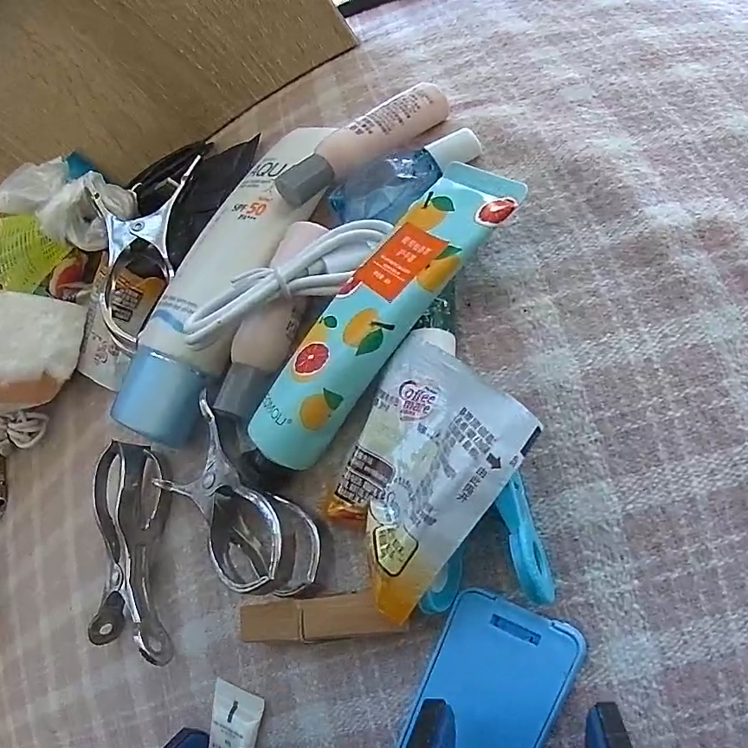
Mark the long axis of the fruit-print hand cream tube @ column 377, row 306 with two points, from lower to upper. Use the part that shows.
column 276, row 463 and column 496, row 163

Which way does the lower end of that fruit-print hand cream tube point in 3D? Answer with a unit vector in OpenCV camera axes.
(-0.55, 0.84, -0.02)

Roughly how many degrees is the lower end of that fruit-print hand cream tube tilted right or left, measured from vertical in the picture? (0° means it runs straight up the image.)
36° left

